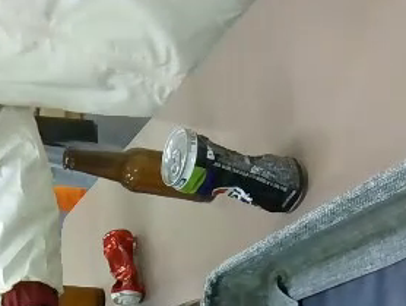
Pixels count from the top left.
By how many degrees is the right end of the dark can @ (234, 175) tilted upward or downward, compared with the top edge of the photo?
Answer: 12° downward.
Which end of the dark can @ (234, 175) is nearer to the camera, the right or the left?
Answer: The left end.
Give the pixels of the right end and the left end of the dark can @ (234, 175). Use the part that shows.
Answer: (306, 191) and (161, 160)
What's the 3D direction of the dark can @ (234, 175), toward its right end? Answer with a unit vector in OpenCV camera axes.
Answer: (0.90, 0.19, 0.39)
